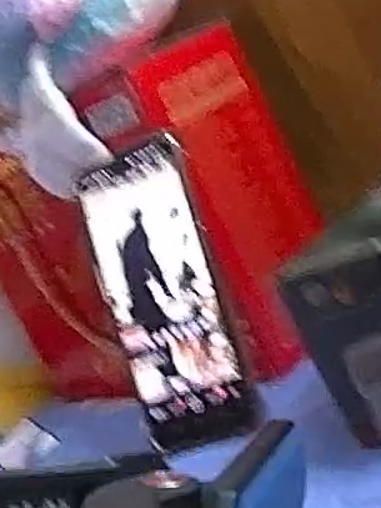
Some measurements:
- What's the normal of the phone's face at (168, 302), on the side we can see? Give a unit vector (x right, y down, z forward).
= [-0.57, 0.06, -0.82]
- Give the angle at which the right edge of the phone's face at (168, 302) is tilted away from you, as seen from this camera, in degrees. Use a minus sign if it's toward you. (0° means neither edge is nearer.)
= -36
